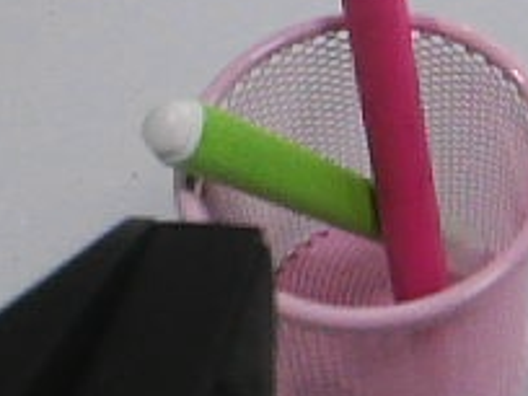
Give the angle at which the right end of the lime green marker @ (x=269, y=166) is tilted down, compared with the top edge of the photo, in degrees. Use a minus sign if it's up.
22

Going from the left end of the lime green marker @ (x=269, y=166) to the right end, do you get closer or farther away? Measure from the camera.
Farther away

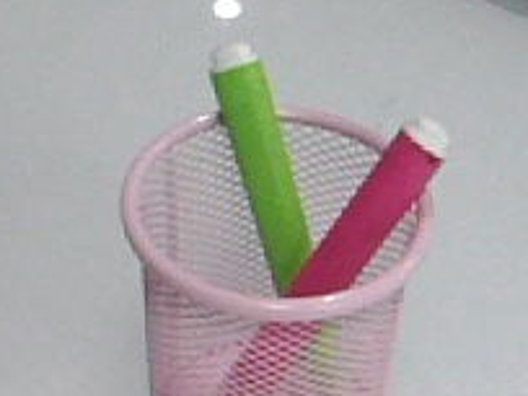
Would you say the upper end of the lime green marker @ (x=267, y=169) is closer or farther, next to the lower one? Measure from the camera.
Closer

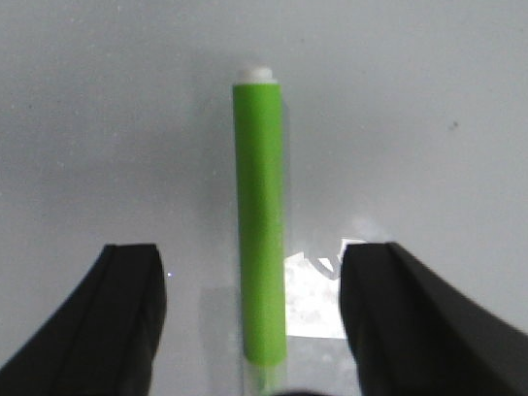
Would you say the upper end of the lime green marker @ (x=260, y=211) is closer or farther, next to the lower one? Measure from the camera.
Closer

